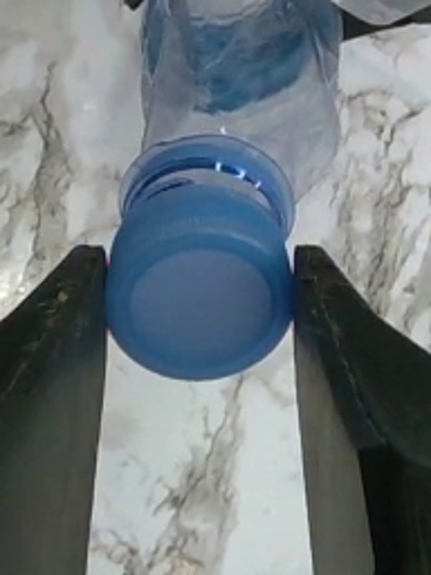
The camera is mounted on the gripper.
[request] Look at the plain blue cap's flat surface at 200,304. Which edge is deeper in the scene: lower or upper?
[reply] lower
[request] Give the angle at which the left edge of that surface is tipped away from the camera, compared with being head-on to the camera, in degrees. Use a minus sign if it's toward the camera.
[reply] -2
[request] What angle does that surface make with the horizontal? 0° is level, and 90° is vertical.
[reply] 25°
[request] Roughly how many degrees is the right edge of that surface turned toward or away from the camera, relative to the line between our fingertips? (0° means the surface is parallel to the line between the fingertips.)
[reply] away by 4°
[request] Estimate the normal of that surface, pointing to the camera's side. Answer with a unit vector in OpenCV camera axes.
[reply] (0.05, 0.49, -0.87)
